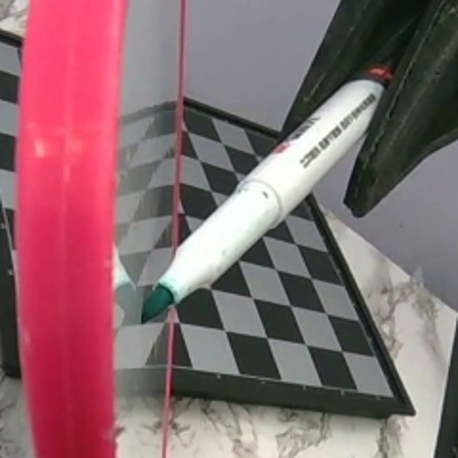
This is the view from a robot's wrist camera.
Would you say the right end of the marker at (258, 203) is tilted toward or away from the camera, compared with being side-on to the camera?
Away from the camera
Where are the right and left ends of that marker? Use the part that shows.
(390, 72) and (143, 318)
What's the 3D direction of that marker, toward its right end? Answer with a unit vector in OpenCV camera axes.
[0.53, -0.51, 0.68]
